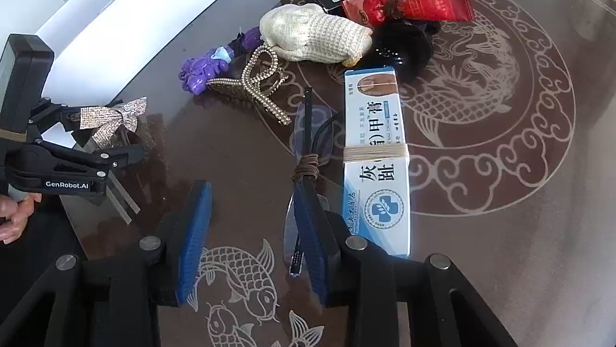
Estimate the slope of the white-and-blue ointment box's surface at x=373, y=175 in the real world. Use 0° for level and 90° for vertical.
4°
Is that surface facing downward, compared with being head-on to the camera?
nope
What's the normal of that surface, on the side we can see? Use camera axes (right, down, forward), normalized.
(-0.23, -0.43, -0.87)
